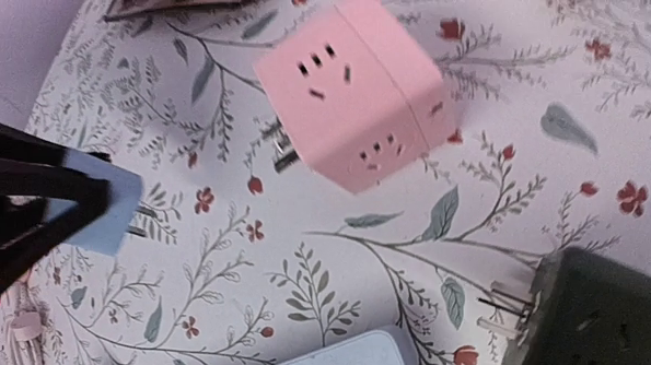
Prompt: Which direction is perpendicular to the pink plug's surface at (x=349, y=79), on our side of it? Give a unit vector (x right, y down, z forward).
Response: (-0.39, -0.23, -0.89)

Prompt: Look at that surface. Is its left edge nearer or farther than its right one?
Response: Farther.

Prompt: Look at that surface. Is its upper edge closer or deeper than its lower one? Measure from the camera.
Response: Deeper.

